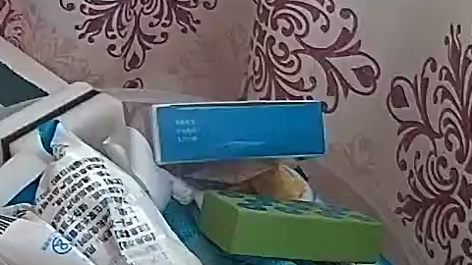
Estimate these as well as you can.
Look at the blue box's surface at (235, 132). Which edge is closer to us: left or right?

left

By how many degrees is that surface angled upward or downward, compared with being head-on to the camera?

up by 5 degrees

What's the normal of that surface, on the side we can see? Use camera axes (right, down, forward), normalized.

(0.27, -0.09, -0.96)

